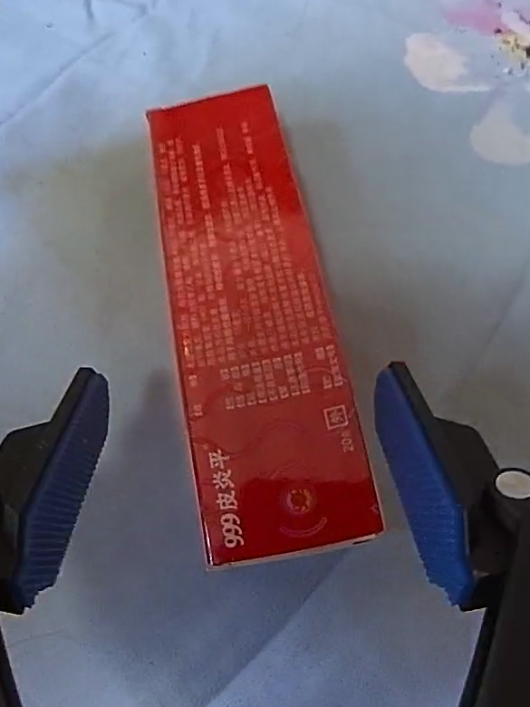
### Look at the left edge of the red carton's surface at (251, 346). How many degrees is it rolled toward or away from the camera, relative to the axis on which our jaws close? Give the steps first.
Normal (right, down, forward): [-0.07, -0.30, -0.95]
Line between the fingertips: [1.00, 0.00, 0.05]
Result: 7 degrees away

